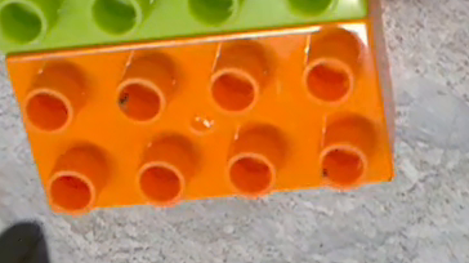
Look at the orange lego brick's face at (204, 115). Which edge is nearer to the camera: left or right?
The right edge
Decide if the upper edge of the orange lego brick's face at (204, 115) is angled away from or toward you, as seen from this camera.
Toward me
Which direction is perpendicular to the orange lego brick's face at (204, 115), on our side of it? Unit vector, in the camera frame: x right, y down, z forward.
[-0.17, 0.63, -0.75]
